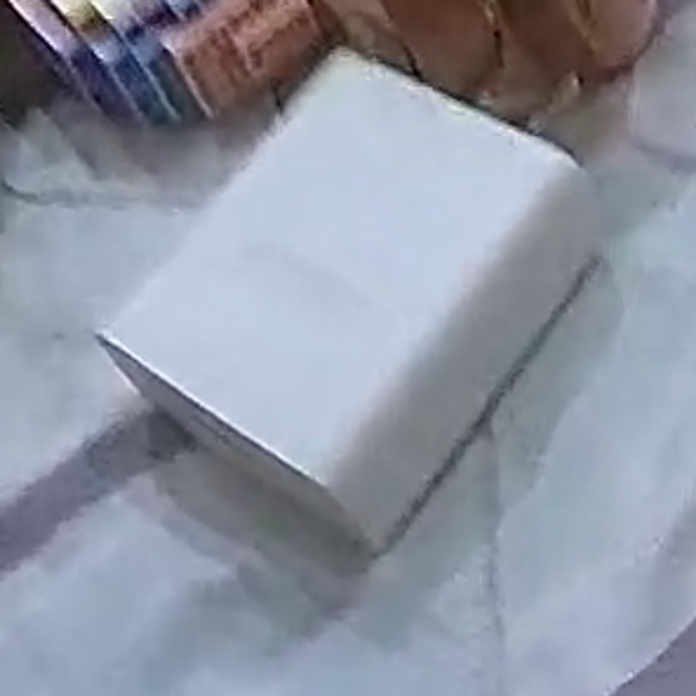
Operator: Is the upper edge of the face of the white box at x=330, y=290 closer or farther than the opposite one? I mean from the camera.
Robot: farther
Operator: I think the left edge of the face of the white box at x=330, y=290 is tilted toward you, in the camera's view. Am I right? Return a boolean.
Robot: false
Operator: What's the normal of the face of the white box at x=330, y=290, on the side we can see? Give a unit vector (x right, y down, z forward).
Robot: (-0.21, -0.41, -0.89)
